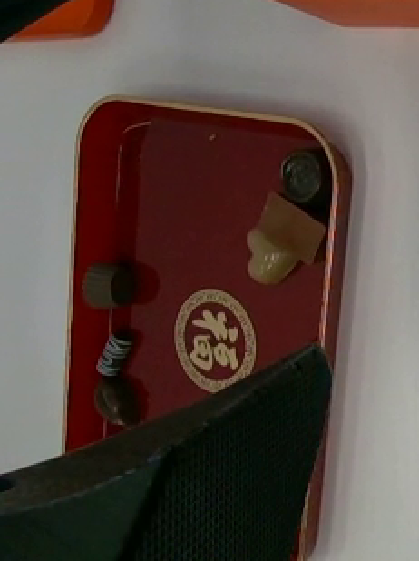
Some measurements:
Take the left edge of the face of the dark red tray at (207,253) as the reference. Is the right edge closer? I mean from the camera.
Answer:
Yes
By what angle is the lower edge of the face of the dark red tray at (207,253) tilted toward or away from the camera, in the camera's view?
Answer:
Away by 5 degrees
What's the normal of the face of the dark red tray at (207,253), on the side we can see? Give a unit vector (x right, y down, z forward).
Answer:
[-0.72, 0.09, -0.69]
